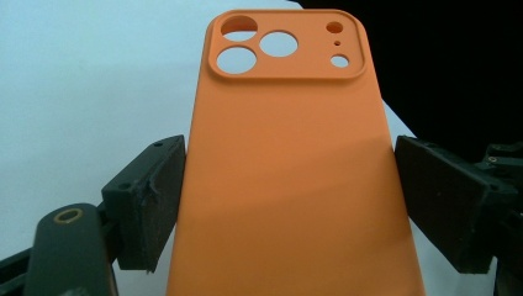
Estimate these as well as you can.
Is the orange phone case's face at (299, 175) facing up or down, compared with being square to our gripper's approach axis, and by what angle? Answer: Up by 43 degrees.
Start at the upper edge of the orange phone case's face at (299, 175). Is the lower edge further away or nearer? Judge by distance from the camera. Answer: Nearer.
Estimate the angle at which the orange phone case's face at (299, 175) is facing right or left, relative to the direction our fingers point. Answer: Left by 2 degrees.
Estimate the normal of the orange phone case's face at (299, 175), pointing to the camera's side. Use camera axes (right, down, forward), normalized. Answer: [-0.02, -0.43, -0.90]
